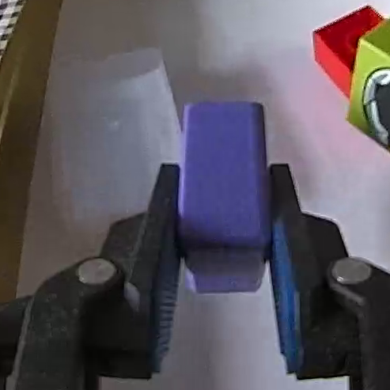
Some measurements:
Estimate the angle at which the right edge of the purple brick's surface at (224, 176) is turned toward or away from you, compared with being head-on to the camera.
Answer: 2° toward
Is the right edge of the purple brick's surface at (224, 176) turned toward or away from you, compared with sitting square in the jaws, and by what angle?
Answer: 3° toward
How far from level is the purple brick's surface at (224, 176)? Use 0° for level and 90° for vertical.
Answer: 7°
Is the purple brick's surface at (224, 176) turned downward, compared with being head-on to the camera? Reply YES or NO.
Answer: NO
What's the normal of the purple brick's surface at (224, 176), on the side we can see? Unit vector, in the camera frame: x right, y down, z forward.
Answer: x=-0.08, y=-0.44, z=-0.90
